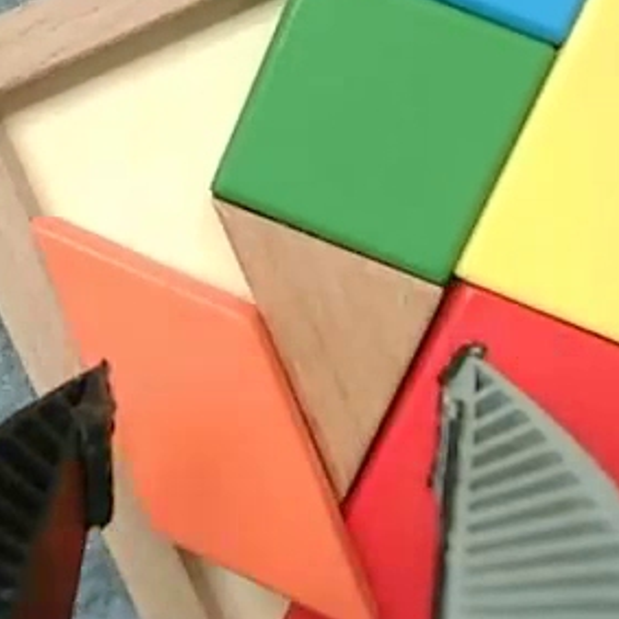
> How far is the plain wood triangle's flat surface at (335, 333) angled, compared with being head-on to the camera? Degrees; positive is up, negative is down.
-14
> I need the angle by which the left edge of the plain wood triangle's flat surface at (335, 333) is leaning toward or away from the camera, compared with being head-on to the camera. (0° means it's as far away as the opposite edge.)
Toward by 2°.
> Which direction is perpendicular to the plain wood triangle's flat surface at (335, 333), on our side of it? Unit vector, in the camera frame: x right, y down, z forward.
x=0.01, y=0.22, z=-0.97
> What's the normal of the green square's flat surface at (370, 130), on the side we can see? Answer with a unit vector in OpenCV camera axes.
x=0.02, y=0.21, z=-0.98
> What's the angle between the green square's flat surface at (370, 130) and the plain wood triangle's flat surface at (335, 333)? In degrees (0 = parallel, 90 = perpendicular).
1°.
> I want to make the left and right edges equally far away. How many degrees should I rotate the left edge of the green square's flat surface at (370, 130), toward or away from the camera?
Turn it away from the camera by 5°.
